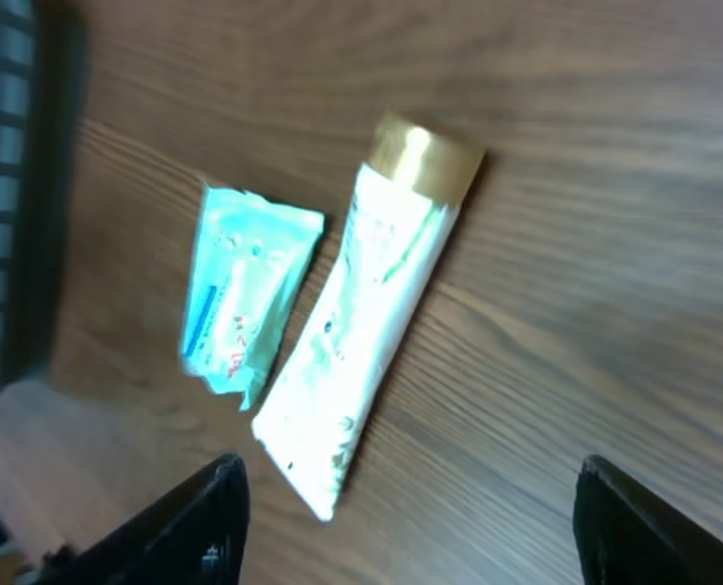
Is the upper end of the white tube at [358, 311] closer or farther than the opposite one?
Closer
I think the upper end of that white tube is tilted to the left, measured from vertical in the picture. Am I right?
No
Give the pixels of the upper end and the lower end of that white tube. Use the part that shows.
[438, 130] and [275, 503]
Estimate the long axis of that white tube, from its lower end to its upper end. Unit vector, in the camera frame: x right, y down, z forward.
[0.35, -0.82, -0.46]
